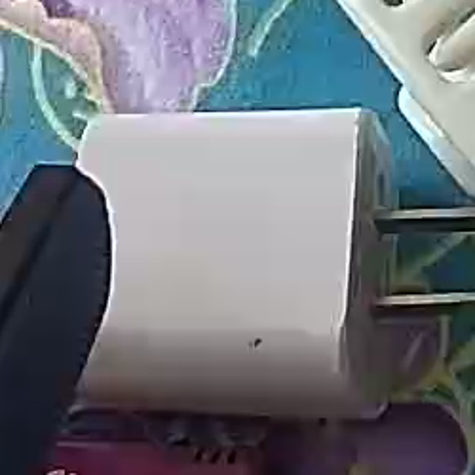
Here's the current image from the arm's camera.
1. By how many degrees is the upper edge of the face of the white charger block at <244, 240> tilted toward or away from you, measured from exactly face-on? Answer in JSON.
{"direction": "away", "degrees": 22}
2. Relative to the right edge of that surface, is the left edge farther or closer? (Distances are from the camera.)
Farther
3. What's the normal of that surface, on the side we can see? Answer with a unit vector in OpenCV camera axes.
[-0.36, -0.35, -0.87]
